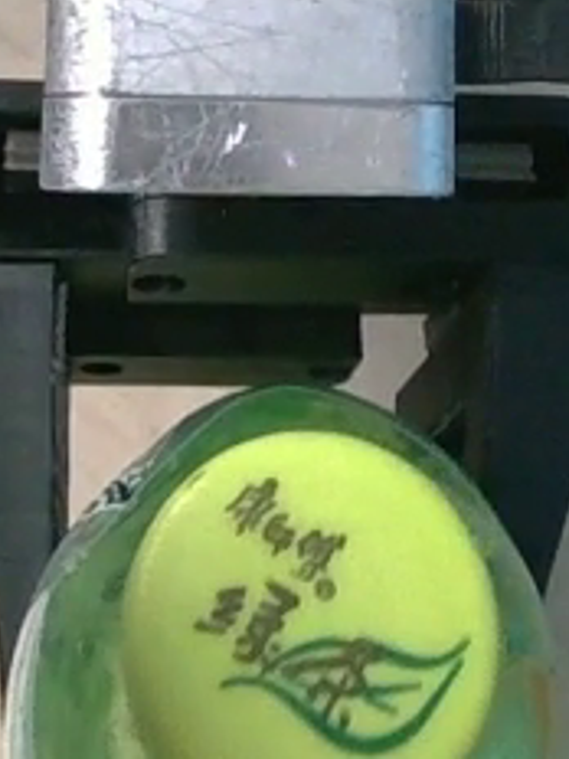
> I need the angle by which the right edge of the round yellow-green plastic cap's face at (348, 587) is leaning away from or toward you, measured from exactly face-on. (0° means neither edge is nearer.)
Away from me by 8°.
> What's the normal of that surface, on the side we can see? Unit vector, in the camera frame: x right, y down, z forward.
[0.09, -0.27, -0.96]
